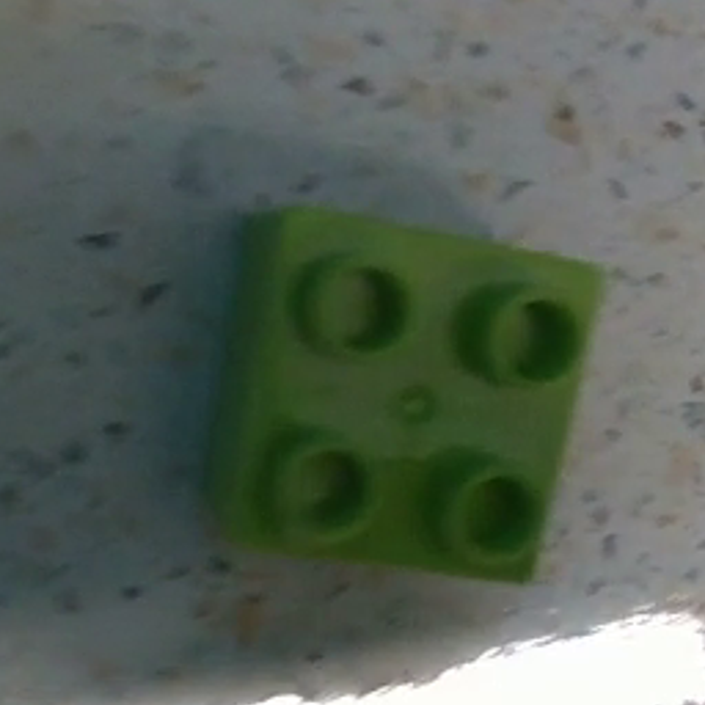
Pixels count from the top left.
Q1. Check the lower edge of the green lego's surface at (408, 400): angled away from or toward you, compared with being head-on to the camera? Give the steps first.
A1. Normal (right, down, forward): [0.28, 0.10, -0.95]
Result: Away from me.

